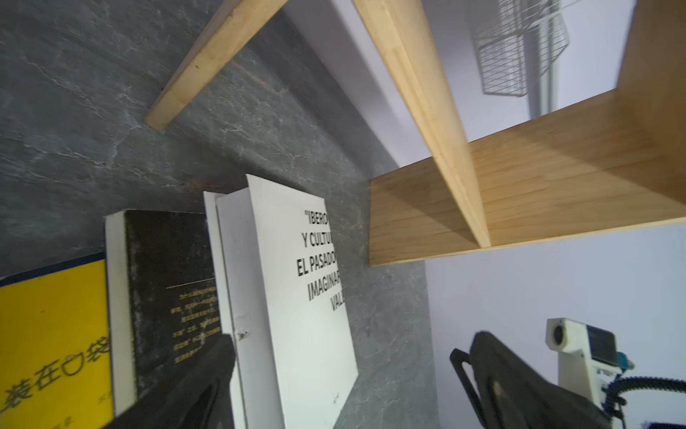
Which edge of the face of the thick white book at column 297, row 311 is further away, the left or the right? right
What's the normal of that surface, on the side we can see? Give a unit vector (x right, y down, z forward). (0.92, -0.24, -0.31)
